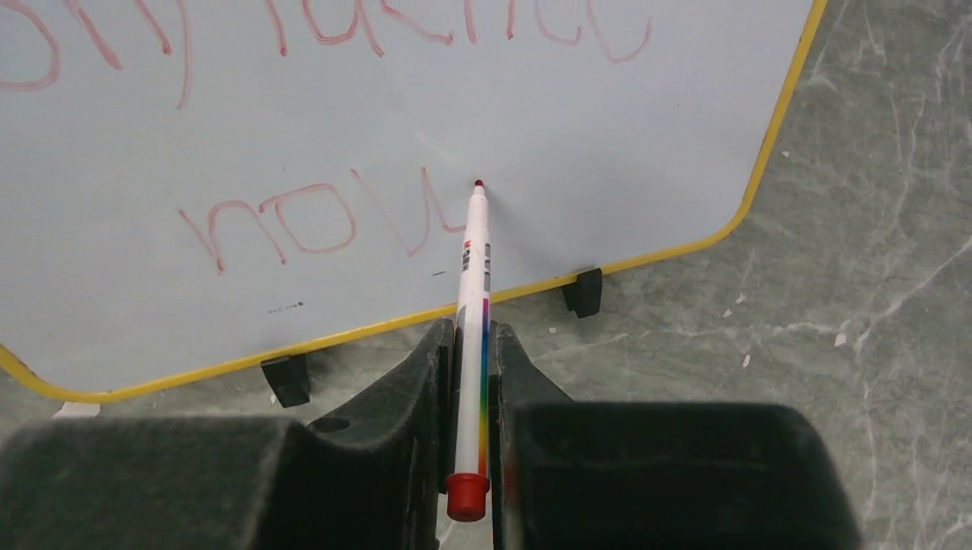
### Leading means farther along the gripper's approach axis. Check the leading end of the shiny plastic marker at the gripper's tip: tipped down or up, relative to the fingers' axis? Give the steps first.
Ends: upper (477, 180); lower (469, 521)
Axis, lower to upper (right, down, forward): (0.00, -0.61, 0.79)
Fingers: (0.02, -0.77, 0.64)
Result: Down.

